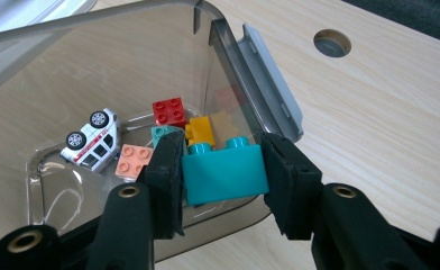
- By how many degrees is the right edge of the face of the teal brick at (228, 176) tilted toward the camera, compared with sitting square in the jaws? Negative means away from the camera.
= 0
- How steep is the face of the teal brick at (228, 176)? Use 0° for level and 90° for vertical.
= 14 degrees
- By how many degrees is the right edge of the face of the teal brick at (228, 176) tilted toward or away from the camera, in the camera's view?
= away by 6 degrees
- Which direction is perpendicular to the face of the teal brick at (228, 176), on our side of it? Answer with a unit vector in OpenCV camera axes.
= x=0.08, y=-0.16, z=-0.98
